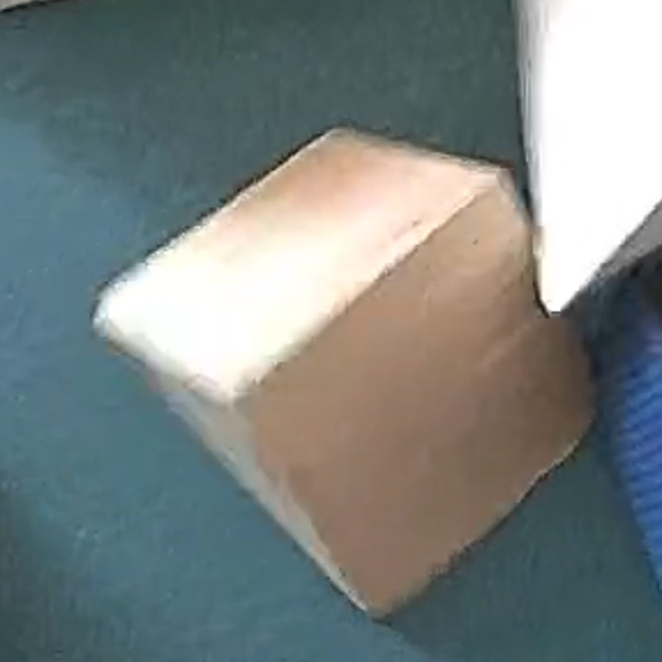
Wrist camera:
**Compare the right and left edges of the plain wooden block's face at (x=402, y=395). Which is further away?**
The right edge

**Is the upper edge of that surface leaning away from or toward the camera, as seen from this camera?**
Toward the camera

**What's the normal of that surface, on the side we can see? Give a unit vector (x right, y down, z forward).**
[0.53, 0.32, -0.79]

